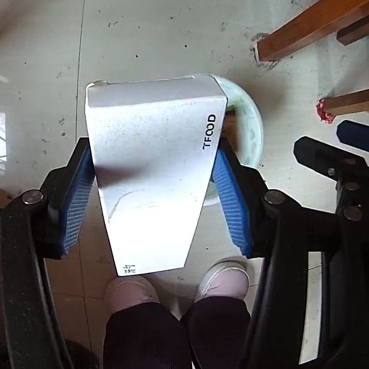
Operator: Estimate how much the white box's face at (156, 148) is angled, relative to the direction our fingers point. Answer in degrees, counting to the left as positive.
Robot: -7
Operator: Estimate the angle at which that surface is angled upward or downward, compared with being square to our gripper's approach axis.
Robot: 6° down
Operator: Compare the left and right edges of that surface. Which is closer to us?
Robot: Left
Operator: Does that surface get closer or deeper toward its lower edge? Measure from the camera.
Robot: Deeper
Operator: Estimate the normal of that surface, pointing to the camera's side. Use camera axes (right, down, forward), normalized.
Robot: [0.21, 0.69, -0.70]
